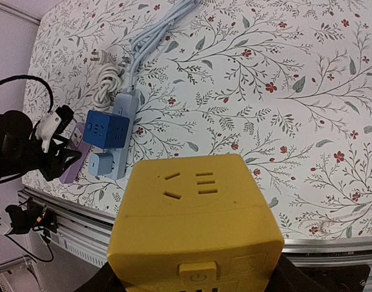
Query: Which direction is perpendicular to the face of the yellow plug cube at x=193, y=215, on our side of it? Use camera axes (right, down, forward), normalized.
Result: (-0.04, -0.88, -0.47)
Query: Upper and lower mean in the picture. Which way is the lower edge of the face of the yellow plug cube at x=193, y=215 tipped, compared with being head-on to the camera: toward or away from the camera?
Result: toward
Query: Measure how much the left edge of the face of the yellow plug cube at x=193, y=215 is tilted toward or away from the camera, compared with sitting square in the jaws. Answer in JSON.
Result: {"direction": "none", "degrees": 0}
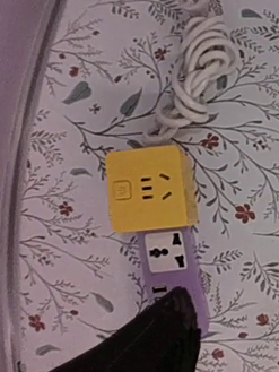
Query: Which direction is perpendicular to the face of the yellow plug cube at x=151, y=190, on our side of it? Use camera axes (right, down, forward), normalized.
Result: (-0.27, -0.06, -0.96)
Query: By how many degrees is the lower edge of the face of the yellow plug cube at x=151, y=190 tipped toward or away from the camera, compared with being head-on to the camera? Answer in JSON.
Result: {"direction": "toward", "degrees": 3}
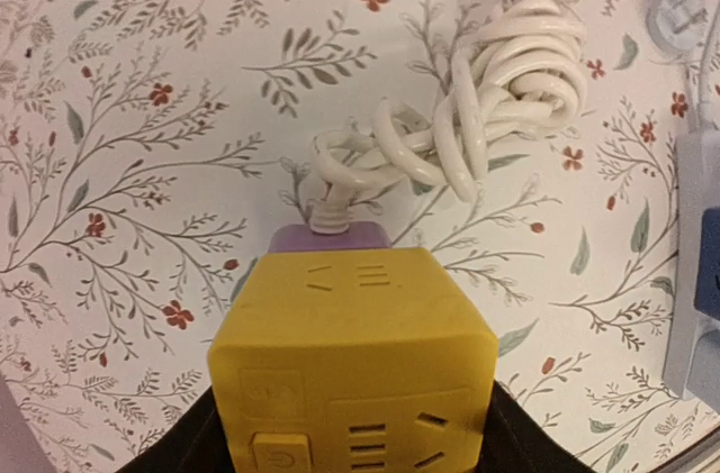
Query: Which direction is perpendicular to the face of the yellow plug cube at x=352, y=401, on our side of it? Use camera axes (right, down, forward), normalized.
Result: (0.04, 0.23, -0.97)
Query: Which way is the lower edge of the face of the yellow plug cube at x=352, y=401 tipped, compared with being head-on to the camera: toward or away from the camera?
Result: away
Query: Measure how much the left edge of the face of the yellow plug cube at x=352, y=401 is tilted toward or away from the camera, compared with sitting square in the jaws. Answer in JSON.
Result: {"direction": "toward", "degrees": 2}
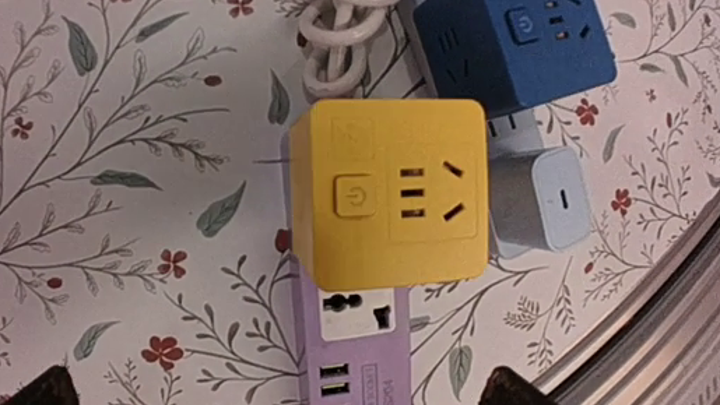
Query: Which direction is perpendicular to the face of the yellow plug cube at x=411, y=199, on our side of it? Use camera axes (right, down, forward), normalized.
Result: (0.24, 0.06, -0.97)
